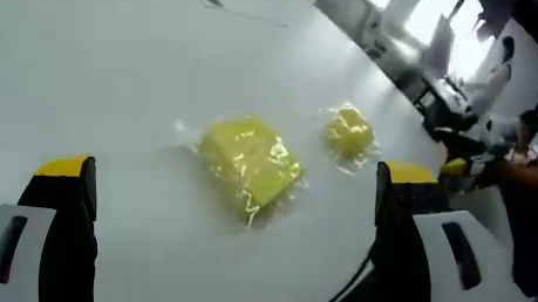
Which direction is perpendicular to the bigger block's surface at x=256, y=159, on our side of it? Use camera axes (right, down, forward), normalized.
[0.52, -0.48, -0.71]
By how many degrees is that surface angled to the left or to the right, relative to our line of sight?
33° to the right
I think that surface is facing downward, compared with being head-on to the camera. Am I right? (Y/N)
N
